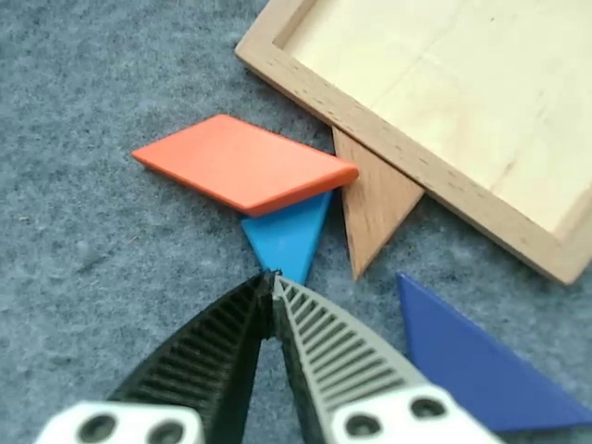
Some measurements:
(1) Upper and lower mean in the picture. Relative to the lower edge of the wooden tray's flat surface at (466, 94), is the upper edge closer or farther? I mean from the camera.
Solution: farther
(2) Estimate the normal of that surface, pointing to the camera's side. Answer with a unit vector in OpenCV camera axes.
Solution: [-0.14, -0.07, -0.99]
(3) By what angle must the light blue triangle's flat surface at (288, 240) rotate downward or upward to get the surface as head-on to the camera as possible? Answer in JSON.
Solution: {"turn": "down", "degrees": 4}
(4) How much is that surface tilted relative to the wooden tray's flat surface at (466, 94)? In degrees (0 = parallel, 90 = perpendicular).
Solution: 4 degrees
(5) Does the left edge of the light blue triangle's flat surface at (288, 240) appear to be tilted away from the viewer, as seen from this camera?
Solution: yep
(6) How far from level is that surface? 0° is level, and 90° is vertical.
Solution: 4 degrees
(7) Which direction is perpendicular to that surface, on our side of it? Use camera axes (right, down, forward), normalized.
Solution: [-0.19, -0.11, -0.98]
